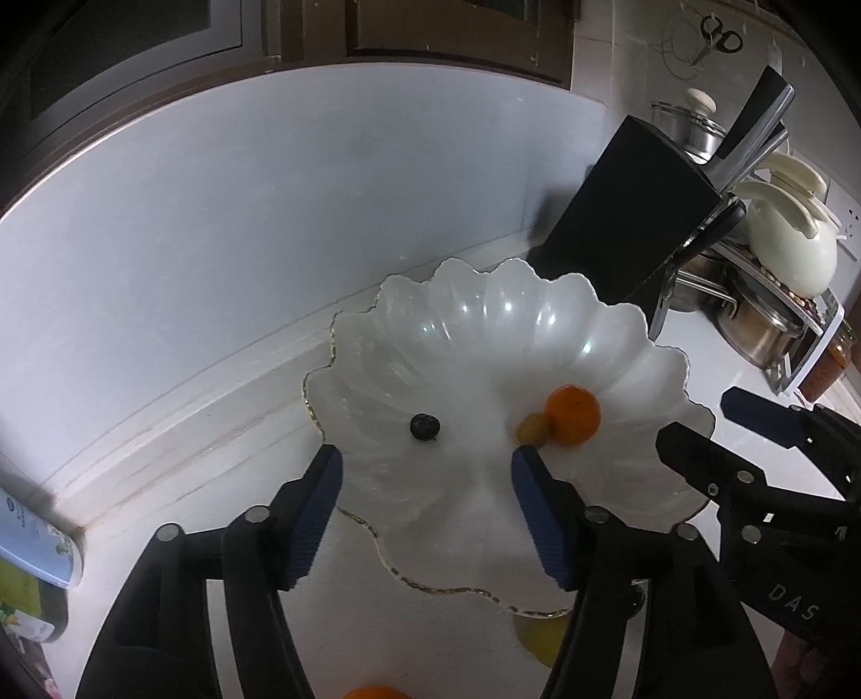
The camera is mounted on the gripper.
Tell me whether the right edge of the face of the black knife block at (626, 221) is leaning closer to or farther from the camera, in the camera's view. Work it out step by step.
Normal (right, down, forward): [-0.78, 0.42, -0.47]
Result: closer
